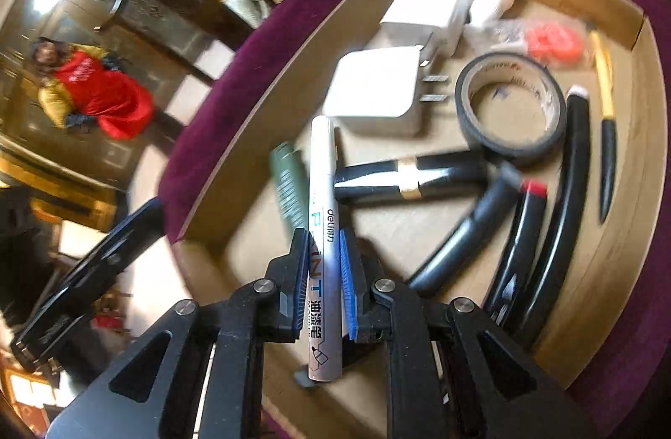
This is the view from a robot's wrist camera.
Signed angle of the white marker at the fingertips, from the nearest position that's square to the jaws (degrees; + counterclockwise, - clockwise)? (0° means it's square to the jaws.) 0
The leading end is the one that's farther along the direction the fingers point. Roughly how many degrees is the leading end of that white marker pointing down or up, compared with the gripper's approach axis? Up by 49°
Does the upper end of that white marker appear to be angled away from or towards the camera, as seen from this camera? Away
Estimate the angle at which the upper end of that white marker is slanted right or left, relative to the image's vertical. 0°
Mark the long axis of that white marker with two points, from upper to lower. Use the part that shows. x=323, y=115 and x=325, y=381
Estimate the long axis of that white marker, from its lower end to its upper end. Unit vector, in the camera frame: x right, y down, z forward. (-0.02, -0.97, 0.25)
